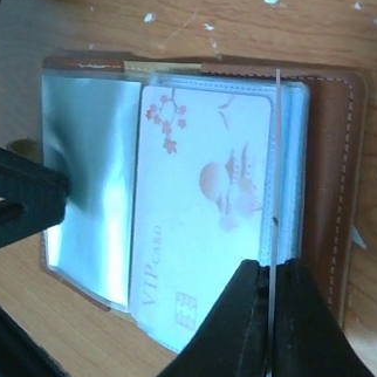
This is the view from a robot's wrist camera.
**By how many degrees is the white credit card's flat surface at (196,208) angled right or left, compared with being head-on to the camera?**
43° left

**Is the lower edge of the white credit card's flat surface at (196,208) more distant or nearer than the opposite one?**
more distant

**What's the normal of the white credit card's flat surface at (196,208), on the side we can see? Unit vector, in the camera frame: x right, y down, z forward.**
[-0.68, 0.13, -0.72]

